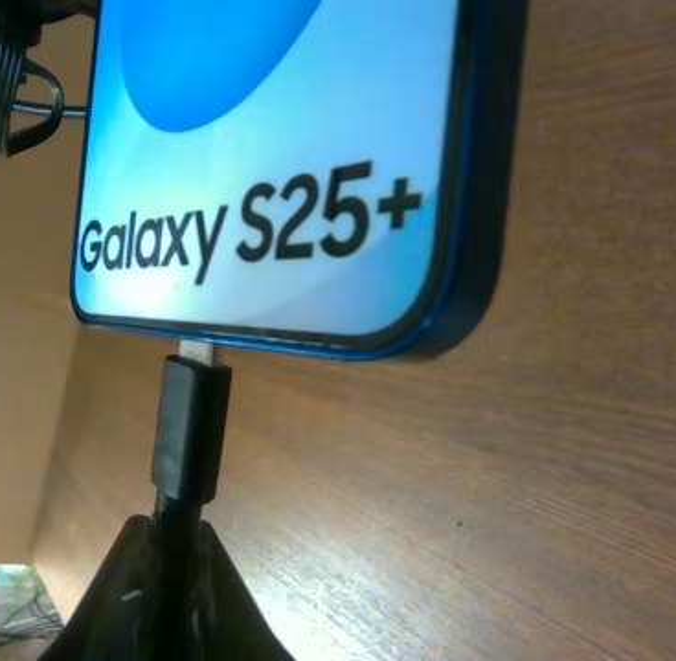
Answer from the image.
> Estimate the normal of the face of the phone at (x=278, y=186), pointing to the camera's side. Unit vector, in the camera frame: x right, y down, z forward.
x=-0.61, y=-0.10, z=-0.79
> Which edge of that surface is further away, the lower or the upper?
the upper edge
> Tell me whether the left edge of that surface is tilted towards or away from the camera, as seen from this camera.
away
